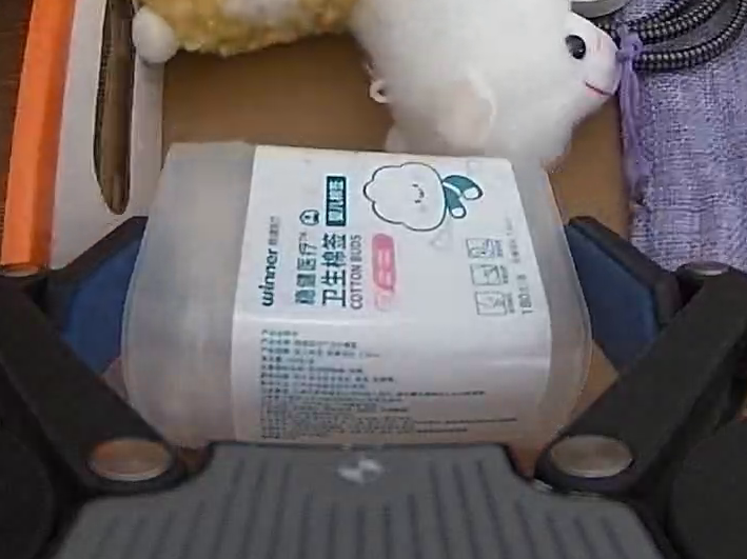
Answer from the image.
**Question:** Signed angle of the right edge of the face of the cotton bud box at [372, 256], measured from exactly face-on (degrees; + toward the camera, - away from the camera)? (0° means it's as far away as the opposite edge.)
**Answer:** -7

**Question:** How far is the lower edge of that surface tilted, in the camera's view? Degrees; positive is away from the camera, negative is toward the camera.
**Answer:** -37

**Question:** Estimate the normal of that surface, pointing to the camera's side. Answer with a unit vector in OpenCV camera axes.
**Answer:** [0.10, -0.57, -0.82]

